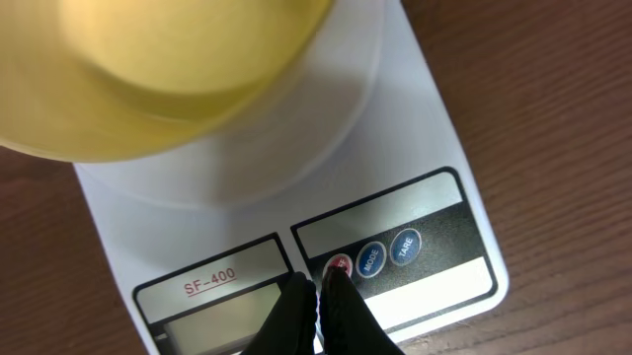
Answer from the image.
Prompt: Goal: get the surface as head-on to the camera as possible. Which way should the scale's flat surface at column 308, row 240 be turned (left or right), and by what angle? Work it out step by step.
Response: Normal (right, down, forward): (-0.06, 0.08, -1.00)
Result: turn it 5 degrees right

